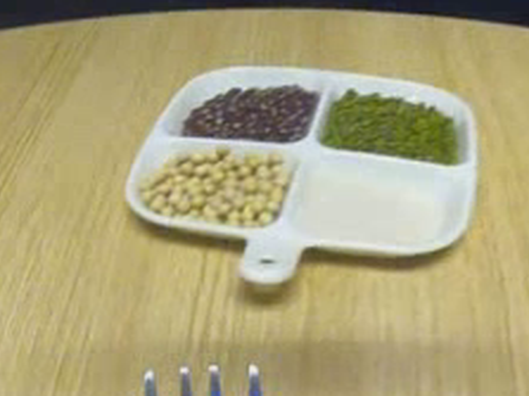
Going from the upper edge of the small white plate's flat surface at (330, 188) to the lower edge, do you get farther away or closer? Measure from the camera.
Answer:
closer
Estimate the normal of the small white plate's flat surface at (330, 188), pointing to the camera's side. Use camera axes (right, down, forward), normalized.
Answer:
x=-0.05, y=-0.75, z=-0.65
